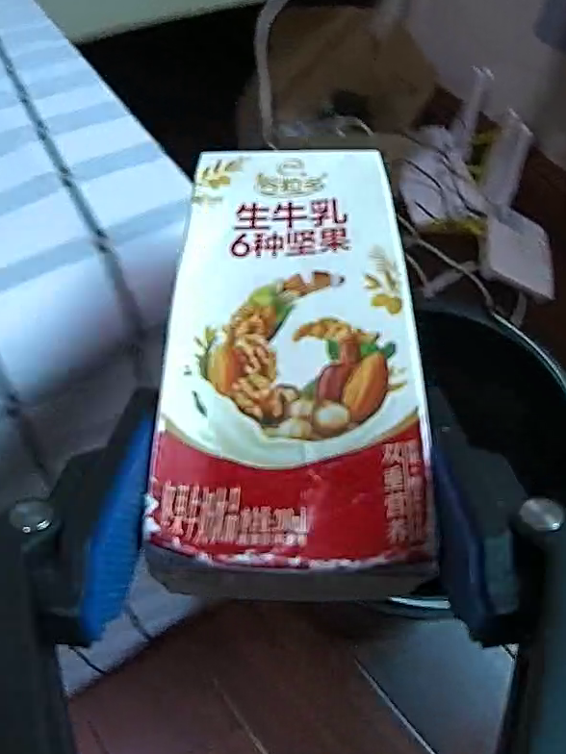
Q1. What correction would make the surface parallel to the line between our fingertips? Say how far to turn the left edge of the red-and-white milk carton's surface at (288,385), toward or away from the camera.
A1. Turn it toward the camera by 4°.

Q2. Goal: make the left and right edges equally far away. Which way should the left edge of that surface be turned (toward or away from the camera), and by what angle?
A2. Turn it toward the camera by 3°.

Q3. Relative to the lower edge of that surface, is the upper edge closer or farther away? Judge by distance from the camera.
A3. Farther away.

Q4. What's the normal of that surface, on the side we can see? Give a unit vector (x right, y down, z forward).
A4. x=-0.06, y=-0.52, z=-0.85

